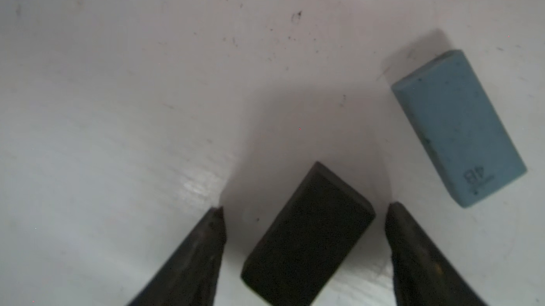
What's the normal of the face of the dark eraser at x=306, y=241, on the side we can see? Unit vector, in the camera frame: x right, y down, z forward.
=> x=-0.11, y=0.28, z=-0.95
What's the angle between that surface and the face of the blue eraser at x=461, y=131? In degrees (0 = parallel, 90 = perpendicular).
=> 5 degrees
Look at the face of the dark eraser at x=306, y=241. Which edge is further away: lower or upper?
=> lower
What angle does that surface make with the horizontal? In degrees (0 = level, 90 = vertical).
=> 2 degrees
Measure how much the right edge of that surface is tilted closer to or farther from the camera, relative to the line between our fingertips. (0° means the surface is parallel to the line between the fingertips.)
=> 0 degrees
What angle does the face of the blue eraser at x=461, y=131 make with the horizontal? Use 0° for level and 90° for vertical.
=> 3 degrees
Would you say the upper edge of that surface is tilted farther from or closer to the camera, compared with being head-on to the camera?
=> closer
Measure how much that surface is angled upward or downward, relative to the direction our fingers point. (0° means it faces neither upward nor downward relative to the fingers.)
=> up by 23 degrees
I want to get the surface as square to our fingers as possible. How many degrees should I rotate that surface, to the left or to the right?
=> turn it right by 3 degrees
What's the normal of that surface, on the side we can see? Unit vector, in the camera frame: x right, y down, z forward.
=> x=-0.16, y=0.34, z=-0.92
